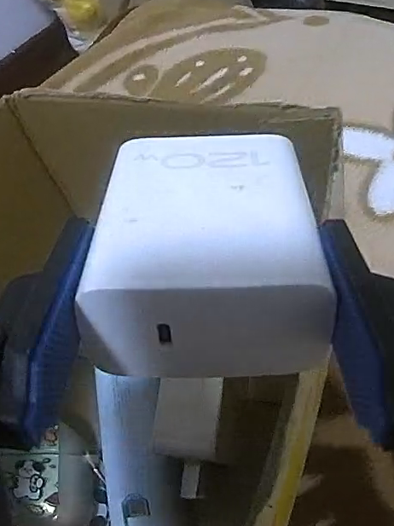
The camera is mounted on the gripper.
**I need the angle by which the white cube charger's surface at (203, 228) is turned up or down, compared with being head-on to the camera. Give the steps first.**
Normal (right, down, forward): (-0.03, -0.71, -0.70)
Result: 49° up

